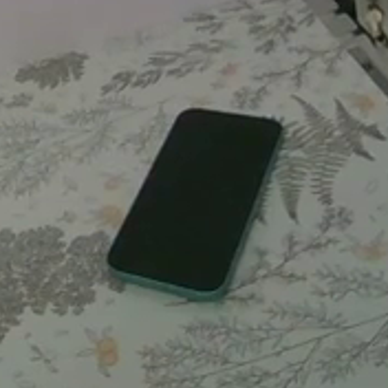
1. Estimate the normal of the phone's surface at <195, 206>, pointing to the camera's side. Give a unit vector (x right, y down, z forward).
(-0.14, -0.70, -0.70)
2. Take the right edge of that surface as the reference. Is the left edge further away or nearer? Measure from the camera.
Further away.
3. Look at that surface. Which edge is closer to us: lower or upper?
Lower.
